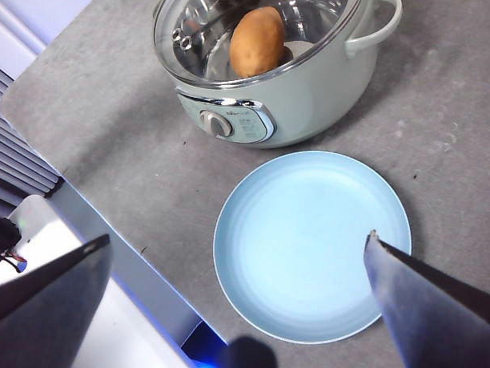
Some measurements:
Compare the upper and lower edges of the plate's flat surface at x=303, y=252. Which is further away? Upper
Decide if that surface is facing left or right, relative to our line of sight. Left
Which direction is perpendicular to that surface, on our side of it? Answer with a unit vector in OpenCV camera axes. (-0.34, -0.40, -0.85)
